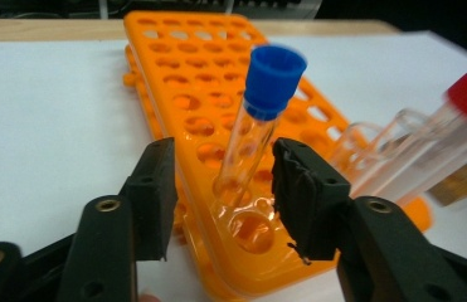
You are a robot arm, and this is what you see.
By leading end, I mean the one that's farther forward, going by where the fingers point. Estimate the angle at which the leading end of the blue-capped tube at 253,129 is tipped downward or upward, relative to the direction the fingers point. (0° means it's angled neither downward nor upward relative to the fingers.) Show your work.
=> Ends: lower 223,205; upper 285,48
Axis, upper to lower (right, down, forward): x=-0.21, y=0.62, z=0.76
Fingers: x=-0.11, y=-0.30, z=0.95
Result: 56° downward.
